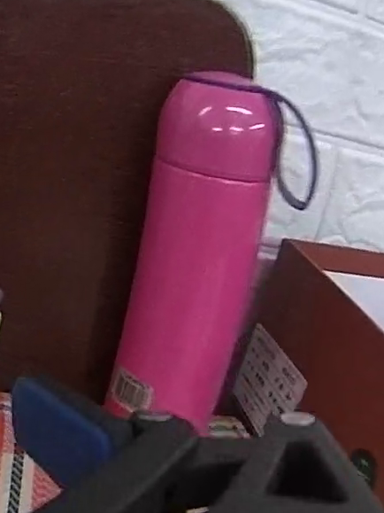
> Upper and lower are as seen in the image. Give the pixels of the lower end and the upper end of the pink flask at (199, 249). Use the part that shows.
(154, 422) and (224, 72)
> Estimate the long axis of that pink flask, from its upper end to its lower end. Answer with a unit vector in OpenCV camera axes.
(-0.20, 0.94, 0.28)
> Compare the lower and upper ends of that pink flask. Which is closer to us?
Upper.
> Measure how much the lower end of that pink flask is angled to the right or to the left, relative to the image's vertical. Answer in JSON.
{"direction": "left", "degrees": 11}
